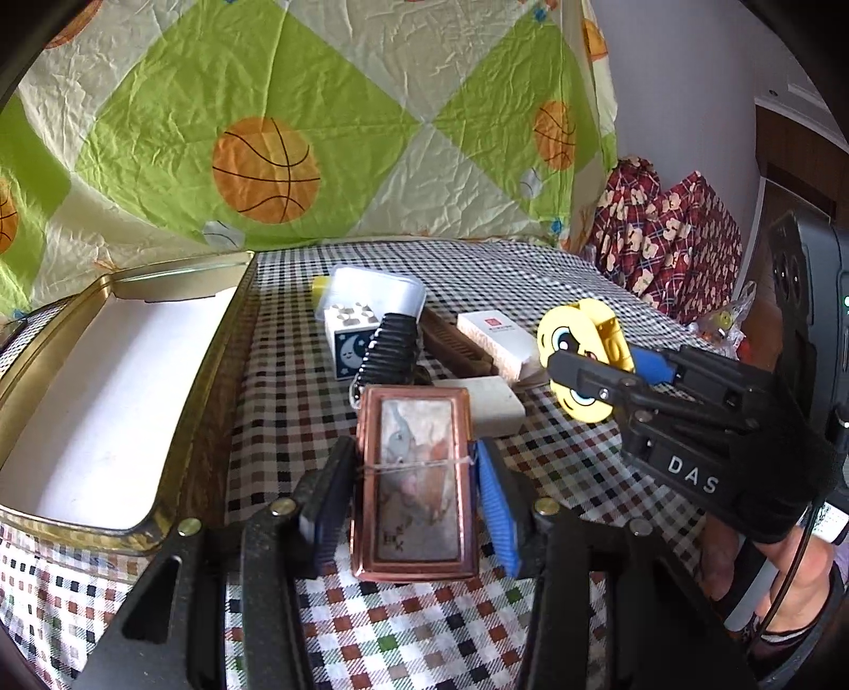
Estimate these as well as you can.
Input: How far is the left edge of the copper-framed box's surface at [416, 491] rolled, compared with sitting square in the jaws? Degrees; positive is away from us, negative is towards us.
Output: -5
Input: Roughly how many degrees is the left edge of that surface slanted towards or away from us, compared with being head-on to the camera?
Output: 6° towards
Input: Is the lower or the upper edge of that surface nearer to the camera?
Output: lower
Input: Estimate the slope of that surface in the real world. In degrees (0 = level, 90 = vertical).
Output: 23°
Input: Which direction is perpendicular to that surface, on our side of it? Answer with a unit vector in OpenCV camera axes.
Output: x=0.12, y=-0.57, z=-0.81
